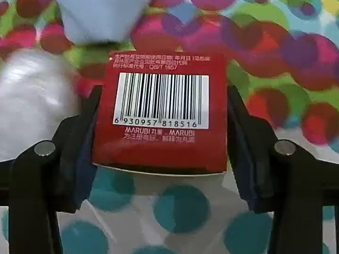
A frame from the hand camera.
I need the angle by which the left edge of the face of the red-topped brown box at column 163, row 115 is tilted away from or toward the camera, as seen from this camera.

away from the camera by 4 deg

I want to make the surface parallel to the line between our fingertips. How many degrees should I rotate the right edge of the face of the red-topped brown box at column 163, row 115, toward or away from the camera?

turn it away from the camera by 4 deg

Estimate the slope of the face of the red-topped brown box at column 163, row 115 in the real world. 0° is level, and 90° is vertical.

2 deg

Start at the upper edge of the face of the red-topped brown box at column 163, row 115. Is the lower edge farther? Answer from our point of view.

no

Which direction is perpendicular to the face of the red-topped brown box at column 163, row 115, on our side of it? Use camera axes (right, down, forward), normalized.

(-0.04, -0.20, -0.98)

